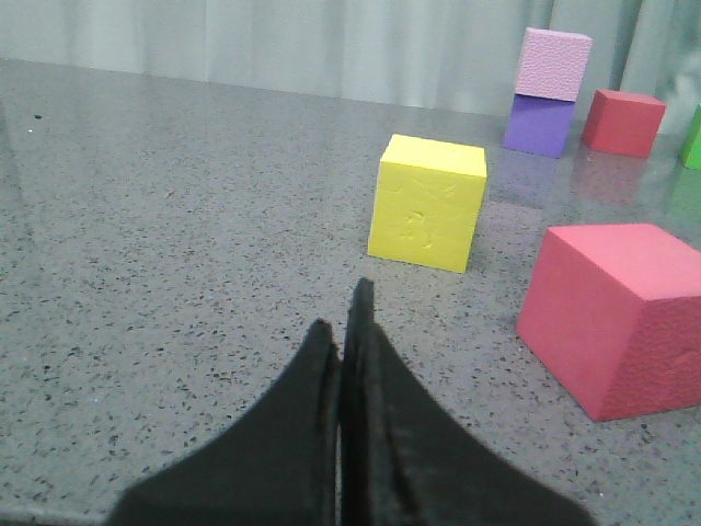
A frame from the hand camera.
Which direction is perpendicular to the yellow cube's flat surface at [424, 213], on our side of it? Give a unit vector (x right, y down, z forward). (-0.20, 0.46, -0.87)
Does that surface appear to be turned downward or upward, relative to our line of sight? downward
